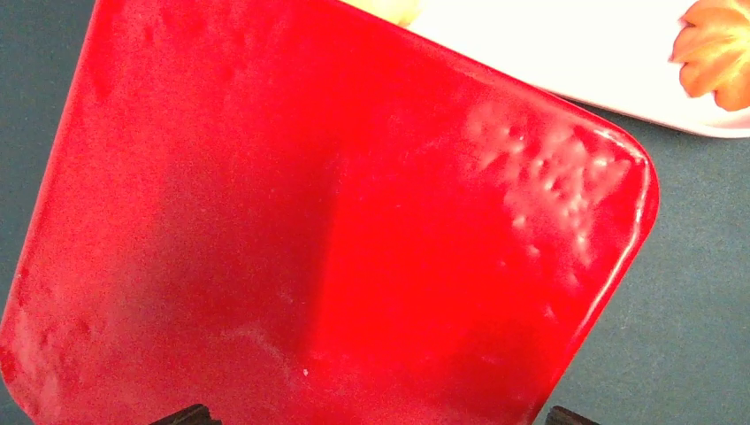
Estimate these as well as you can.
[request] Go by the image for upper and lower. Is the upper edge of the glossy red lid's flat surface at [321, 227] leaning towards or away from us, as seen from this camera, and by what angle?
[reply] 6 degrees towards
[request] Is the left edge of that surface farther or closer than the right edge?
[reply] farther
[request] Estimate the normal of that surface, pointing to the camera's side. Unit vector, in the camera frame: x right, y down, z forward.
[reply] x=-0.26, y=0.06, z=-0.96
